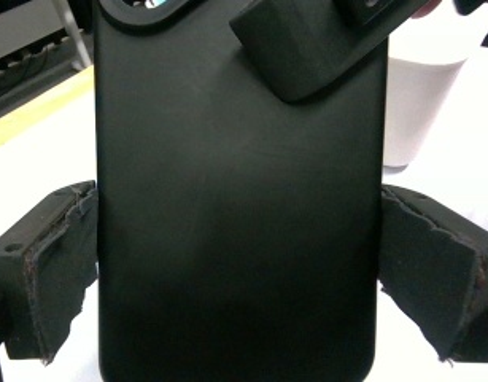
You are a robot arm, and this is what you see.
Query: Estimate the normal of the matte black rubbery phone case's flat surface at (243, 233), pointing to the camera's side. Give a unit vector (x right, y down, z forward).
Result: [0.09, 0.12, -0.99]
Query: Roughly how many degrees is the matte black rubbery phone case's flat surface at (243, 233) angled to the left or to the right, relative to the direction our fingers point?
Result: left by 2 degrees
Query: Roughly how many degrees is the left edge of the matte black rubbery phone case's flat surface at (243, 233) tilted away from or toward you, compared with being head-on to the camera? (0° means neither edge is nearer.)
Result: toward by 5 degrees
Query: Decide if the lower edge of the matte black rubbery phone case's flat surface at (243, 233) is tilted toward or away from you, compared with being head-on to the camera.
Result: away
